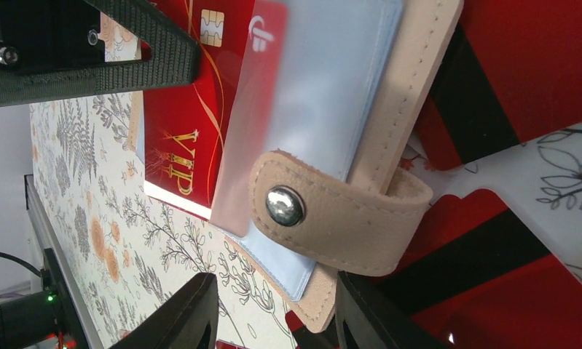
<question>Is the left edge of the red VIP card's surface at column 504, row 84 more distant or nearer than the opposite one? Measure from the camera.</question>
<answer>More distant</answer>
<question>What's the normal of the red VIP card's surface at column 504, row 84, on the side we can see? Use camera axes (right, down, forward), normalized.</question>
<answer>(-0.66, 0.11, -0.74)</answer>
